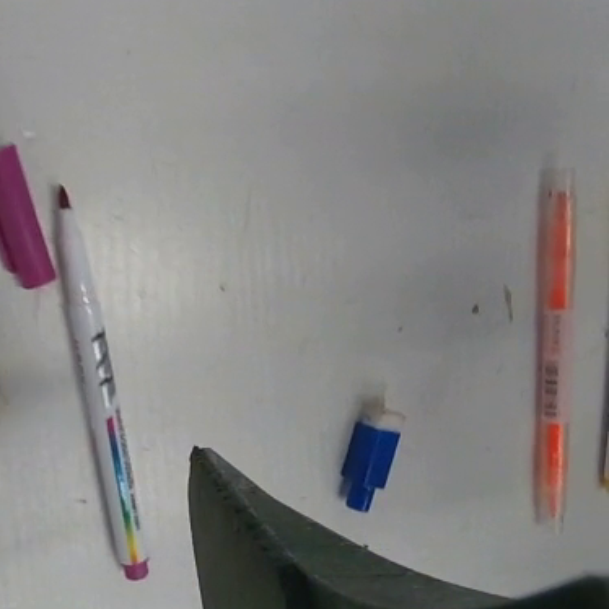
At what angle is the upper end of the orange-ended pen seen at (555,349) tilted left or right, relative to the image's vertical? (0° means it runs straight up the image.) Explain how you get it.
Ends: upper (560,169); lower (550,525)
Result: right by 2°
